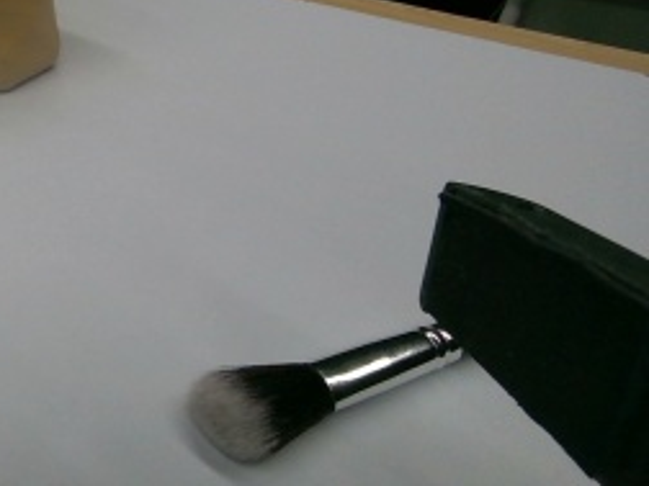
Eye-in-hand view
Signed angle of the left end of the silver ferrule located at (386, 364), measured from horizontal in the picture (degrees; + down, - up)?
21
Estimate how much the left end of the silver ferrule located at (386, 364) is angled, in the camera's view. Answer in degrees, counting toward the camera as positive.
36
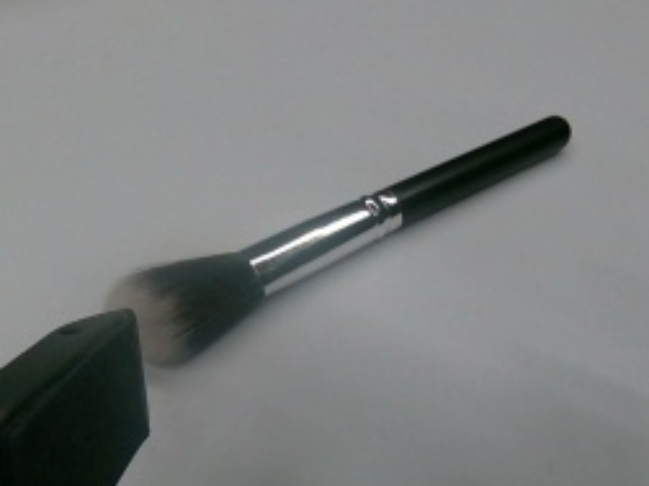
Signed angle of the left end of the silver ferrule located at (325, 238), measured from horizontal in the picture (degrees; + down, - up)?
25
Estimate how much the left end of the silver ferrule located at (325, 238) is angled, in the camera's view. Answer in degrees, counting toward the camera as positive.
25
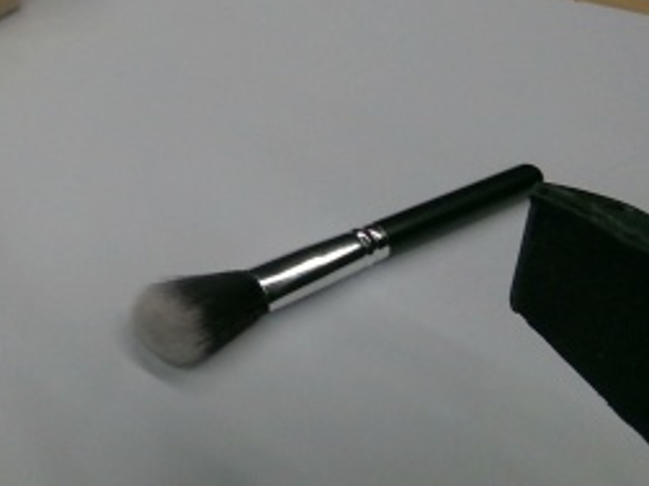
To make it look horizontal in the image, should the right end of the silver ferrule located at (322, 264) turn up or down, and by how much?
turn it 23° down
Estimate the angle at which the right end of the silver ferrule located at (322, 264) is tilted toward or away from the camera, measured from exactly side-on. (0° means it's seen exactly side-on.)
31° away
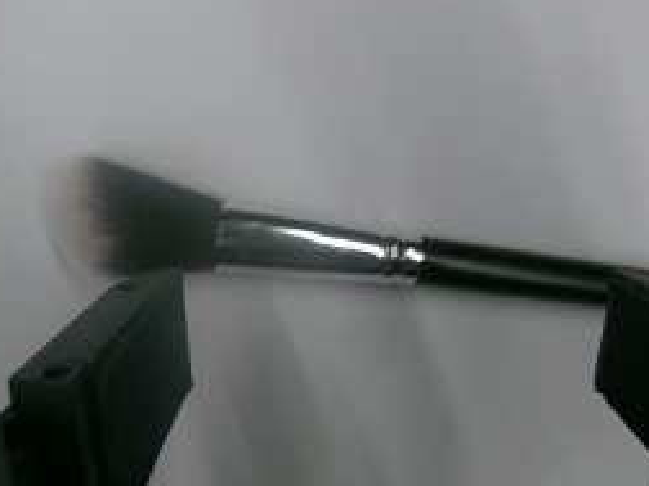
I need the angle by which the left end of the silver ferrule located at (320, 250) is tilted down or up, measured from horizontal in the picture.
8° up
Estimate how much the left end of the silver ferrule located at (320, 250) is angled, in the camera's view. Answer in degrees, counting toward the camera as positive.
10
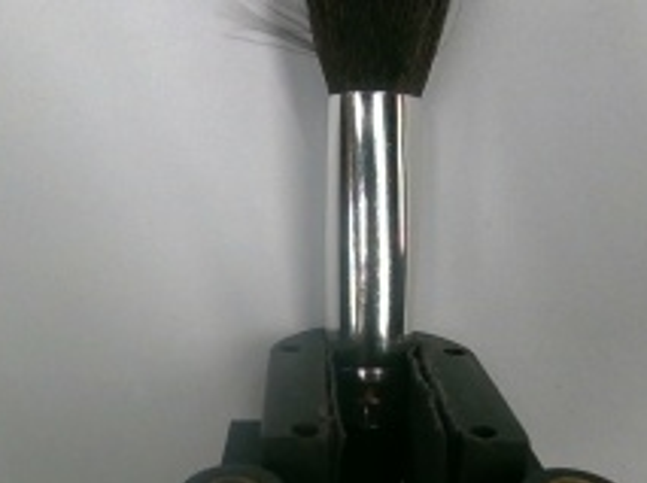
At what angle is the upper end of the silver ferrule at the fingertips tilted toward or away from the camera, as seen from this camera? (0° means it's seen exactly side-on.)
8° toward
